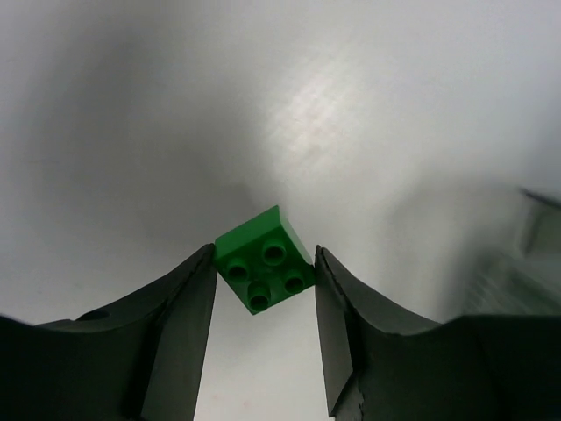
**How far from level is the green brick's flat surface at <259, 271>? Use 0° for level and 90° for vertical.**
7°

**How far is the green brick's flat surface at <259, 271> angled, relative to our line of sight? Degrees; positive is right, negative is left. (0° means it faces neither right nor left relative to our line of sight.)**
2

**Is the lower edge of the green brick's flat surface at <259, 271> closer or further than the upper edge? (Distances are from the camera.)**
further

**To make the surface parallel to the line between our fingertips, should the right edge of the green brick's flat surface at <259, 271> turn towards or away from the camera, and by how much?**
turn it towards the camera by 5°

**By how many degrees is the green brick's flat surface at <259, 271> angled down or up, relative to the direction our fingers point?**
up by 26°

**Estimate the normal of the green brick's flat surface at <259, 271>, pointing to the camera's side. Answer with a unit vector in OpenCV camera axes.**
x=0.08, y=0.41, z=-0.91

